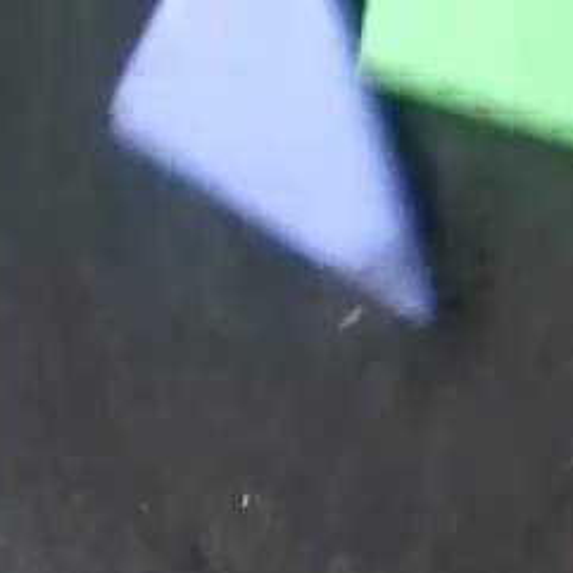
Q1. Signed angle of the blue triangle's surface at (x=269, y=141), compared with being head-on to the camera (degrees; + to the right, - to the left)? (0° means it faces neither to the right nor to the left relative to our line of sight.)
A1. -20

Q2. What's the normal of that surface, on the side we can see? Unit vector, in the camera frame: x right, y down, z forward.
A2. (-0.34, 0.07, -0.94)

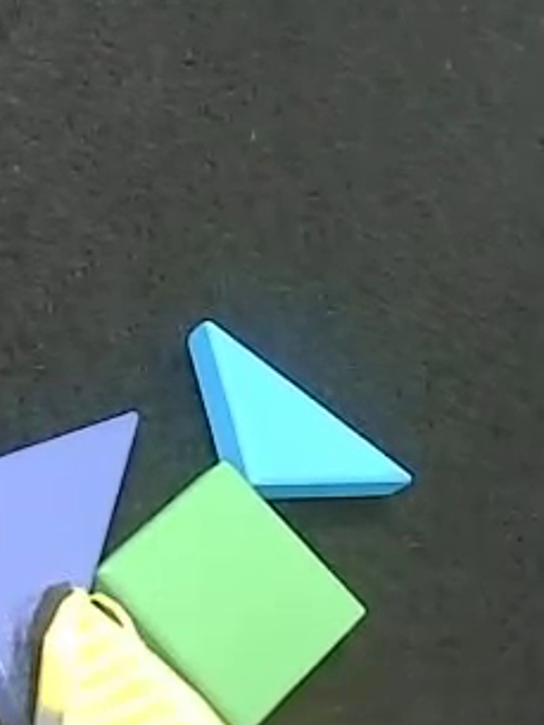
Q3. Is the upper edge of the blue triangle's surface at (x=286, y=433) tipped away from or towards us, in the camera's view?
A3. Away.

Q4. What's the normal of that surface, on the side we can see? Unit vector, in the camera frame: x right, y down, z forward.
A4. (0.50, -0.45, -0.74)

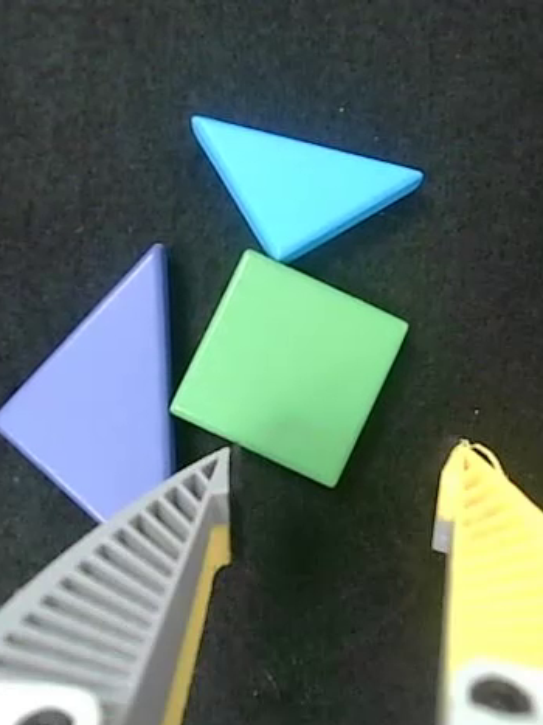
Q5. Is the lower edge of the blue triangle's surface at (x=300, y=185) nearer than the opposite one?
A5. Yes.

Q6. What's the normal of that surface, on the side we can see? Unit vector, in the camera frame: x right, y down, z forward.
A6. (-0.02, -0.07, -1.00)

